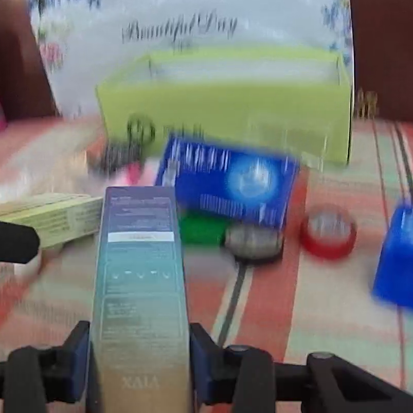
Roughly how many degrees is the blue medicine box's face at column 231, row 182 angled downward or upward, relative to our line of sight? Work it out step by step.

Normal (right, down, forward): x=-0.24, y=-0.28, z=-0.93
Result: 20 degrees upward.

